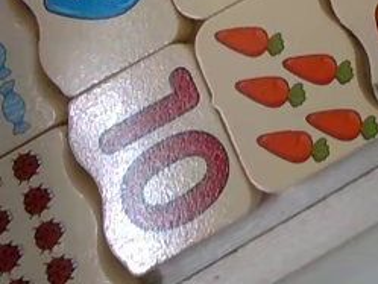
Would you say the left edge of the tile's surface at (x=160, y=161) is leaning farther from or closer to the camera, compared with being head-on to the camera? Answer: Farther.
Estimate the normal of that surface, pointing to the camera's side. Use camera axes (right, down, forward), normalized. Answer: (-0.47, 0.13, -0.87)
